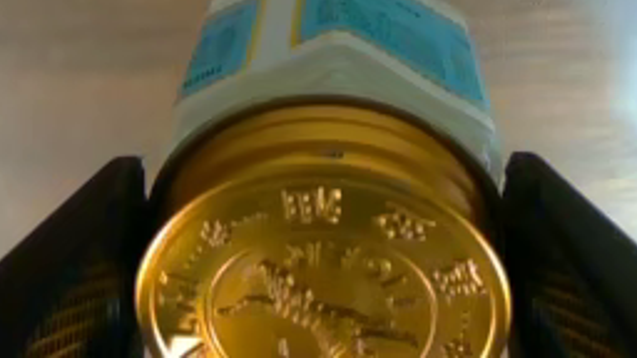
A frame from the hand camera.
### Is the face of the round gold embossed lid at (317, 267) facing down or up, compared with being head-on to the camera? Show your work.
Normal (right, down, forward): [-0.01, 0.48, -0.88]
Result: down

